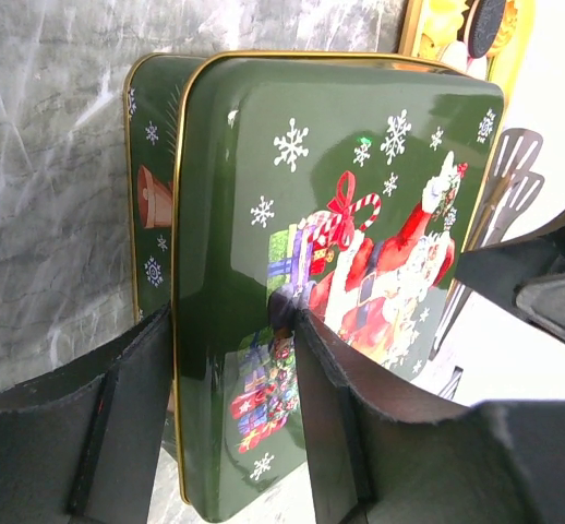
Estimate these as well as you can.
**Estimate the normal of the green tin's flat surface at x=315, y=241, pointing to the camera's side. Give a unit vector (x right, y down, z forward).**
[0.68, 0.35, -0.64]

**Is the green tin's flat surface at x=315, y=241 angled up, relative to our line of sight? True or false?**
False.

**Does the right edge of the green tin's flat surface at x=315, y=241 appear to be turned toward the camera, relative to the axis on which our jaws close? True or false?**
False.

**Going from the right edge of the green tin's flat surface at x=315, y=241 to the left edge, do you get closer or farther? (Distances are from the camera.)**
Closer.

